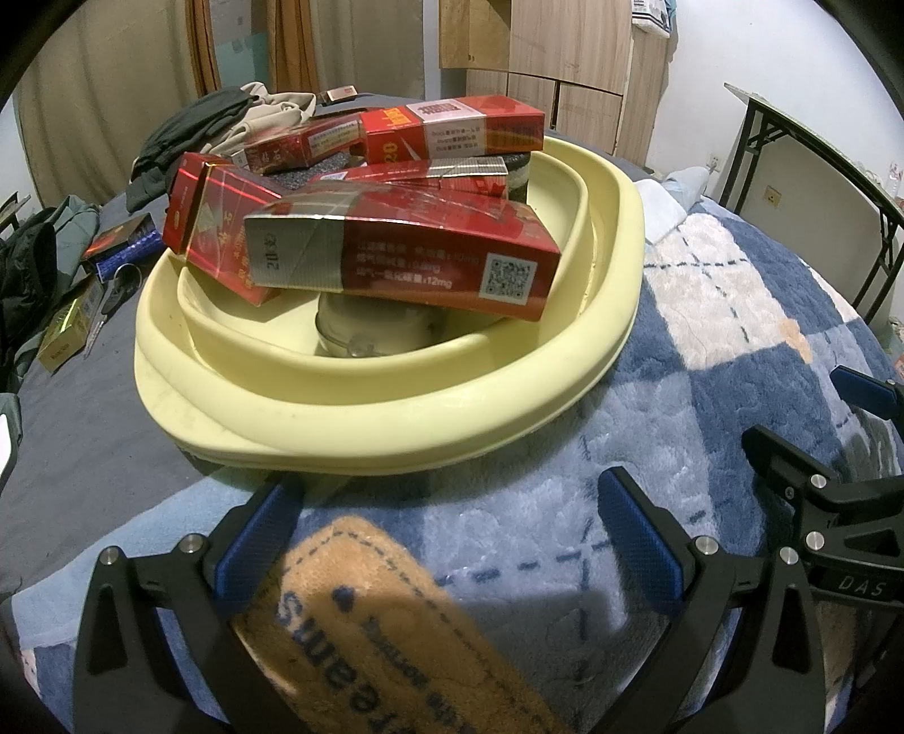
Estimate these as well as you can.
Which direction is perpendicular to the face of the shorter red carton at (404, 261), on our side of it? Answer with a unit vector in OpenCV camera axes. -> (-0.06, 0.61, -0.79)
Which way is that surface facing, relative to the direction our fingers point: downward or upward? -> Downward
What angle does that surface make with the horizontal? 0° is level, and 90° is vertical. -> 72 degrees
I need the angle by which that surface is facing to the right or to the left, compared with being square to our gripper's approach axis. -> 5 degrees to the left
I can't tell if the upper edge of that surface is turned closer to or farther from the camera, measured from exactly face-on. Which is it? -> Closer to the camera
